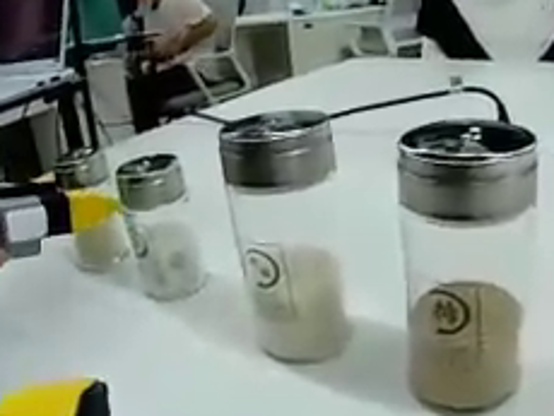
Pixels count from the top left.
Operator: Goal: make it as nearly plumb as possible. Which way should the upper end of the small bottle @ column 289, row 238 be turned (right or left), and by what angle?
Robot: turn it 2° left
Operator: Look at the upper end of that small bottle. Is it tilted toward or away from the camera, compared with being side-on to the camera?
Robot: toward
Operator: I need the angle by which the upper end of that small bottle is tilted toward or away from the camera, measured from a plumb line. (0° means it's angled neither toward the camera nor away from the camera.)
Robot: 2° away
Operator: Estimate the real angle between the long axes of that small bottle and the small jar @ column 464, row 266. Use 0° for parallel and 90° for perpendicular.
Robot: 1°
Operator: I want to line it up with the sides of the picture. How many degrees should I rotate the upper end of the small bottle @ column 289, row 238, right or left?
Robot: turn it 8° right
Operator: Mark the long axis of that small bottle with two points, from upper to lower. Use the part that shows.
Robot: column 274, row 112 and column 308, row 363
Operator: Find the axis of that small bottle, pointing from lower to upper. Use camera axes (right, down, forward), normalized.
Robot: [-0.12, -0.92, -0.37]
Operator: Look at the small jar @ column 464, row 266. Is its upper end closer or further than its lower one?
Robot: closer
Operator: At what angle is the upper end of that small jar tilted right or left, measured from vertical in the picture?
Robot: 1° right
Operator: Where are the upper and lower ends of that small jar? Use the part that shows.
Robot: column 465, row 121 and column 458, row 410
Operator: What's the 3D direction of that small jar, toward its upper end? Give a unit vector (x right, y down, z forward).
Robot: [-0.13, -0.91, -0.39]
